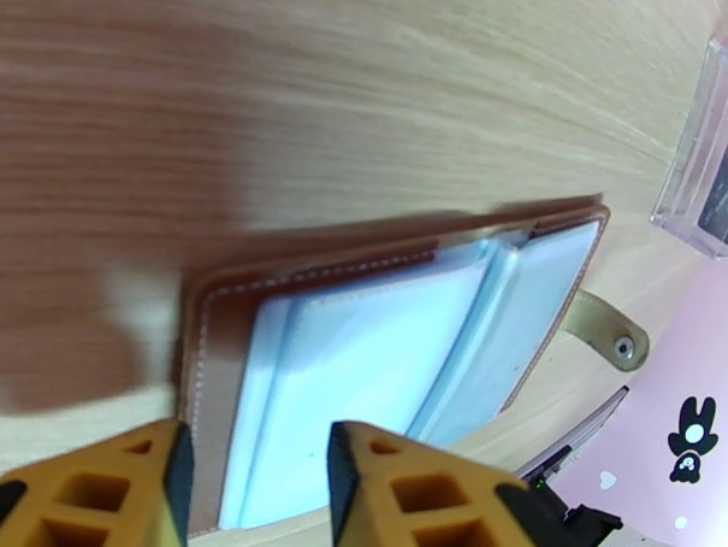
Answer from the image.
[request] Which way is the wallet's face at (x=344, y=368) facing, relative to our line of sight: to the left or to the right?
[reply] right
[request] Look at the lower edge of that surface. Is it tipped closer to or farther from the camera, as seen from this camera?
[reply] farther
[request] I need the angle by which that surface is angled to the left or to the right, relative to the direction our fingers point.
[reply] 21° right
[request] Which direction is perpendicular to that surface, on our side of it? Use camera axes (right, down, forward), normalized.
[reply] x=0.53, y=0.55, z=-0.65
